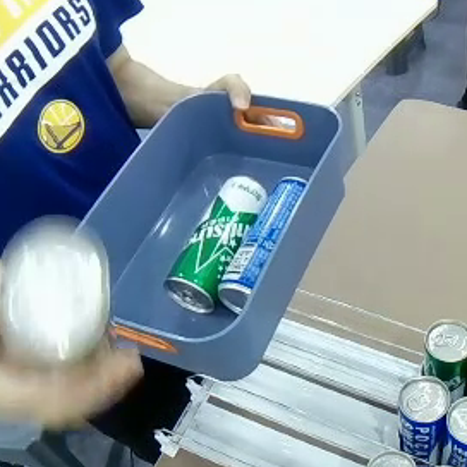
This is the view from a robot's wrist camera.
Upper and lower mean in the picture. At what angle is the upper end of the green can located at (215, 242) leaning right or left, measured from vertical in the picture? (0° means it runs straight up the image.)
30 degrees right
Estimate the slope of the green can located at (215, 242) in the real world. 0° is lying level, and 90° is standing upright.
4 degrees
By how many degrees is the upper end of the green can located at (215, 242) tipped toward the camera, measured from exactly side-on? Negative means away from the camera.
-27
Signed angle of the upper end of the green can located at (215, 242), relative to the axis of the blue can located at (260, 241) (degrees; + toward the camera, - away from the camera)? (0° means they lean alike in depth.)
5
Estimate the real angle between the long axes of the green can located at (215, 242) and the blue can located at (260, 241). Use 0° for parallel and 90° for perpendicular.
5 degrees
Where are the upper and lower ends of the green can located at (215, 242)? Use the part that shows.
(252, 179) and (180, 305)
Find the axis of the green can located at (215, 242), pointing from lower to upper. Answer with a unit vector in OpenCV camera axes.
x=0.43, y=-0.77, z=0.47
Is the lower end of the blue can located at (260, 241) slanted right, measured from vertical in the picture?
no
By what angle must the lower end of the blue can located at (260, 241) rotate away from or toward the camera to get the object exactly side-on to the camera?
turn it 34 degrees away from the camera
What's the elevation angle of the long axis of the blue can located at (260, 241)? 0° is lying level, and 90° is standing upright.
0 degrees
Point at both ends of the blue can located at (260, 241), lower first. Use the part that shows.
(225, 307) and (297, 176)
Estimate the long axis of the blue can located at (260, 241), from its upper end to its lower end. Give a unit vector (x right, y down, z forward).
x=-0.42, y=0.73, z=-0.54
